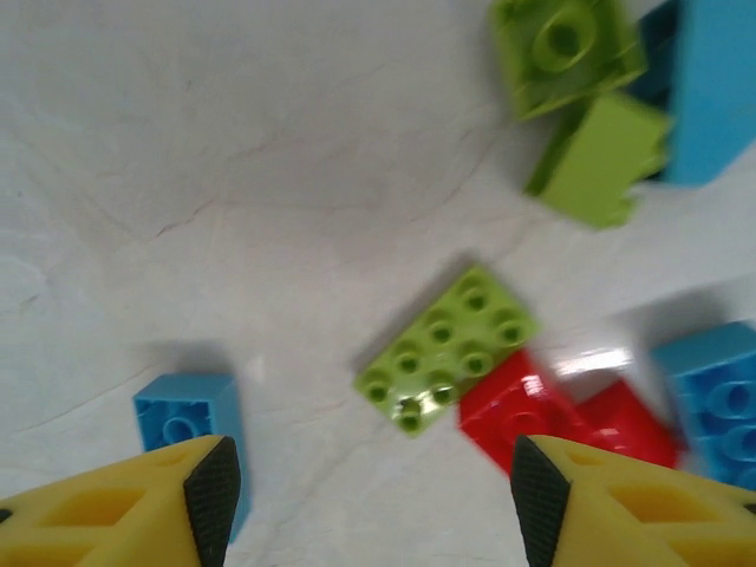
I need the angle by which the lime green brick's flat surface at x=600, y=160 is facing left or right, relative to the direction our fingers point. left by 9 degrees
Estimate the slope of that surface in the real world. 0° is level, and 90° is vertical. 2 degrees
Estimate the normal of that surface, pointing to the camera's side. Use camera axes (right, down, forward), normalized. [-0.14, 0.28, -0.95]
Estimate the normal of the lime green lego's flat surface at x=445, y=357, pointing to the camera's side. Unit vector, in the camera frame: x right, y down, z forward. [-0.15, 0.25, -0.96]
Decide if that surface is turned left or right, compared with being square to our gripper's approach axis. left
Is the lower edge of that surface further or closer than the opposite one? further
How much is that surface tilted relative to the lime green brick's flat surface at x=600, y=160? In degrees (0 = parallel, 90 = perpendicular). 2 degrees
